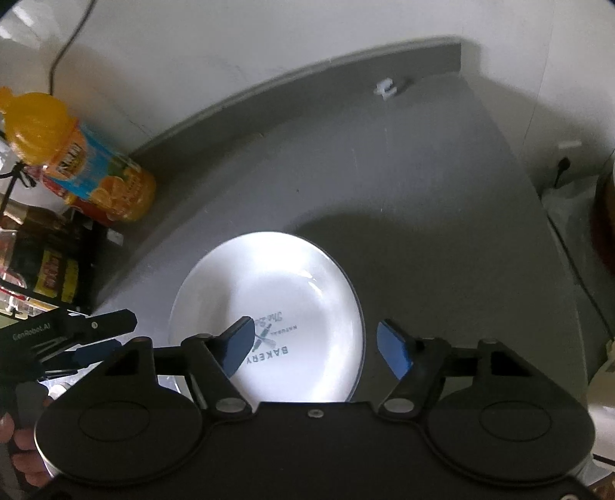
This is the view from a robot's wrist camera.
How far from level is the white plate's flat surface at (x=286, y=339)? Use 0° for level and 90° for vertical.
3 deg
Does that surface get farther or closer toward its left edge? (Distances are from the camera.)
farther
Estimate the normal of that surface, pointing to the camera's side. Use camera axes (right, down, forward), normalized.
[-0.35, -0.29, -0.89]
